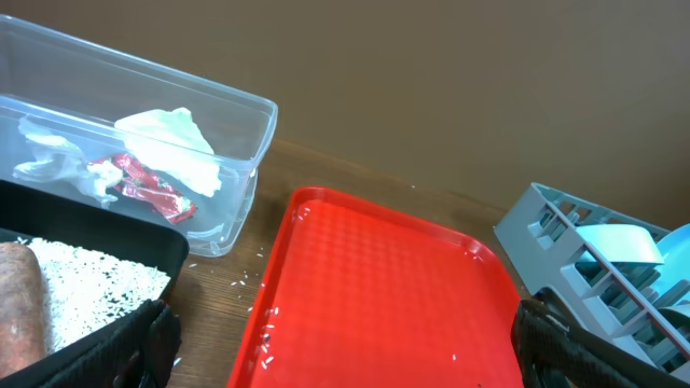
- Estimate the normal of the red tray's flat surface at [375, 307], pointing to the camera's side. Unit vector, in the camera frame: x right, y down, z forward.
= [0.33, -0.82, -0.47]
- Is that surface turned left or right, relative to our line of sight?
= Right.
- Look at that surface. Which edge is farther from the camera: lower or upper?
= Upper.
